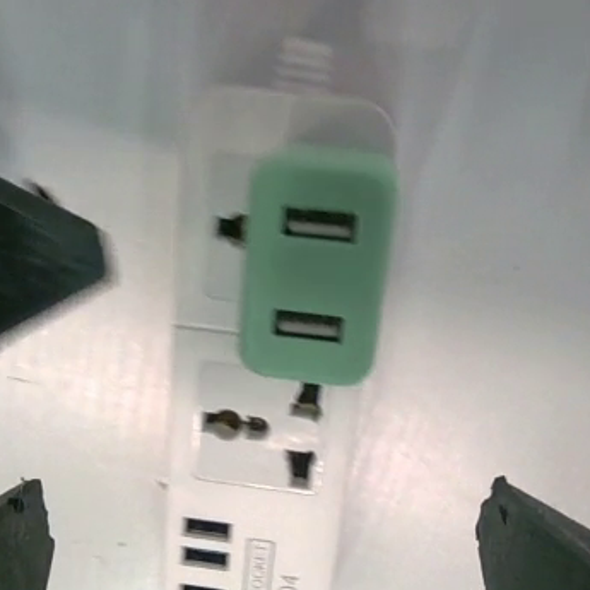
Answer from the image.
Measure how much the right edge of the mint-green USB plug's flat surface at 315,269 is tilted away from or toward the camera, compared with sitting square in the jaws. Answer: Toward by 6°.
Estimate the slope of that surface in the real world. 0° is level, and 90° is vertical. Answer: 2°.
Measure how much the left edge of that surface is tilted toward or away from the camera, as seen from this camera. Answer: Away by 2°.
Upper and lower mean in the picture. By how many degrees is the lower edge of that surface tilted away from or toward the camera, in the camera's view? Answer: Away by 12°.
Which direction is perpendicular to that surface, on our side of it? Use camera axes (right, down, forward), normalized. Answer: [-0.07, 0.24, -0.97]
